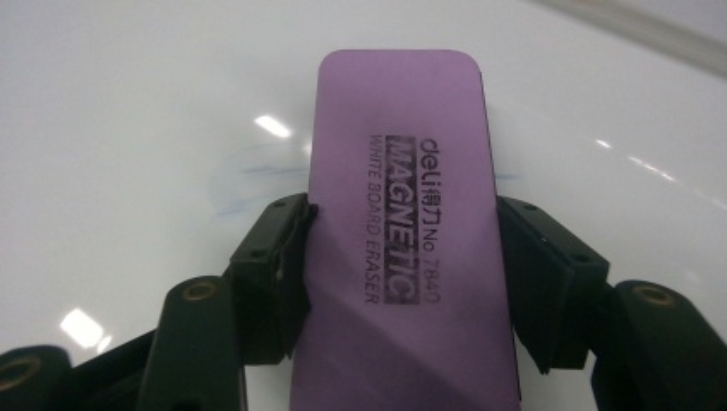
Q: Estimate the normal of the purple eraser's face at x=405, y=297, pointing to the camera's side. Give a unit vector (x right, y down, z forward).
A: [-0.04, -0.32, -0.95]
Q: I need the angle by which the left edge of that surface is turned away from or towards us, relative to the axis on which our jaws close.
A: 3° away
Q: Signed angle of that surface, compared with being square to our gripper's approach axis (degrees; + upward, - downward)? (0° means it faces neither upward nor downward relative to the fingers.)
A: 36
